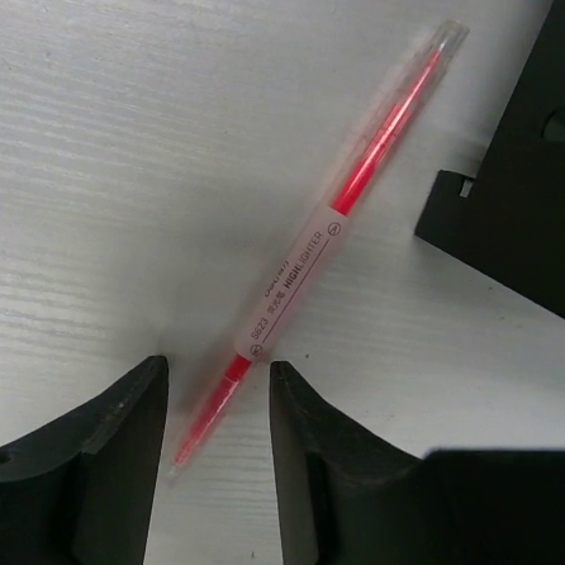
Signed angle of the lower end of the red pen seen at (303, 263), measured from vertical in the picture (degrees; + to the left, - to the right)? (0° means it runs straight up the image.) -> 32
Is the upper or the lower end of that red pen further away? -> lower
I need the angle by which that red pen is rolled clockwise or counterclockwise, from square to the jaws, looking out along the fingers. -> 34 degrees CW
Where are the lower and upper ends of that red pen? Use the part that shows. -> (171, 472) and (456, 21)
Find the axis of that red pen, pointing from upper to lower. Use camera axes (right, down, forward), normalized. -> [-0.52, 0.83, 0.18]
